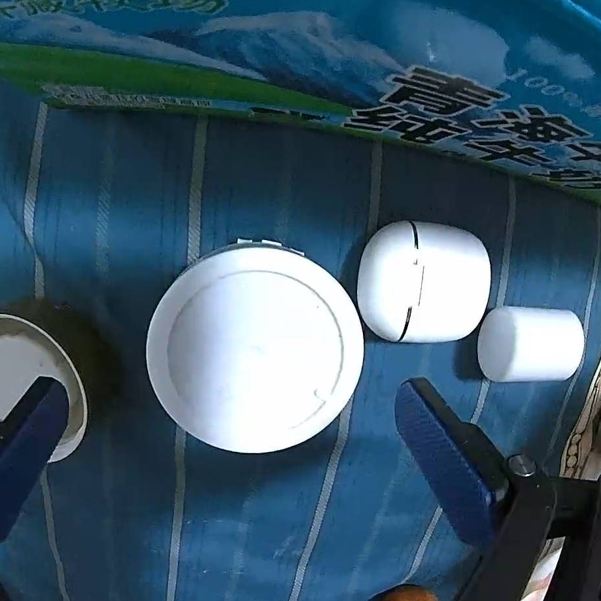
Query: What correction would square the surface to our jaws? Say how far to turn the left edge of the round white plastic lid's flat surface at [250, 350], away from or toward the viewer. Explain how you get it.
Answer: Normal (right, down, forward): x=0.16, y=0.19, z=-0.97
Line between the fingertips: x=0.98, y=0.00, z=0.19
Result: turn it 1° toward the viewer
